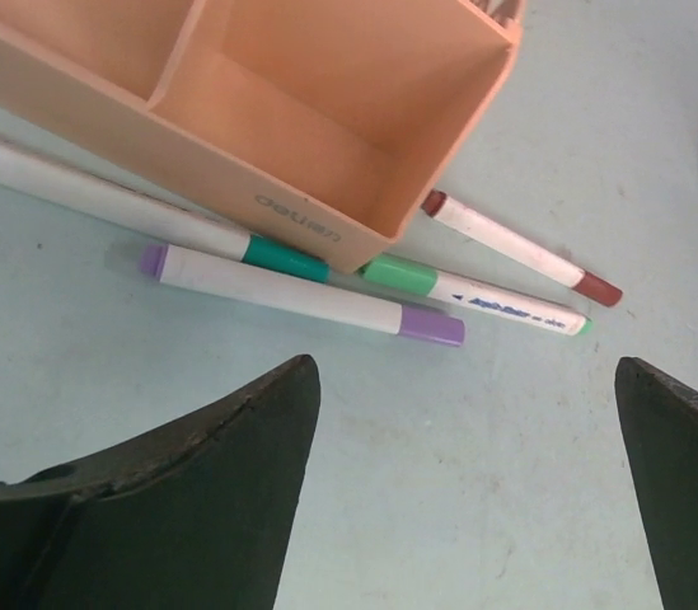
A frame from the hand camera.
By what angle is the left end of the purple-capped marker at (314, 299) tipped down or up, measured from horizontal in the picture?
Up by 13 degrees
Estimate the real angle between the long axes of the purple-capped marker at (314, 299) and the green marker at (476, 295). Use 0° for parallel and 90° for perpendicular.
1 degree
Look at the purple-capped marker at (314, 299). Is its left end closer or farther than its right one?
Closer
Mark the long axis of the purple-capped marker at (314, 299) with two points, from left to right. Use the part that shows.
(140, 259) and (465, 335)
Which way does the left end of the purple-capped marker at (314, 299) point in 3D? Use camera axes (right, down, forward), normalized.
[-0.91, -0.22, -0.34]
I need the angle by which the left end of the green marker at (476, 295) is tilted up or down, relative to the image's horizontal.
Up by 16 degrees
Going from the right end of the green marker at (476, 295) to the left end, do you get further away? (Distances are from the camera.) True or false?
False
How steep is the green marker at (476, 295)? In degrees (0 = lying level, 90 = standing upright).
0 degrees
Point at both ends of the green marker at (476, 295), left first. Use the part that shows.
(361, 262) and (590, 328)
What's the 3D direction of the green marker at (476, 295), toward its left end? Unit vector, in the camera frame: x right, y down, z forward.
[-0.92, -0.23, -0.32]
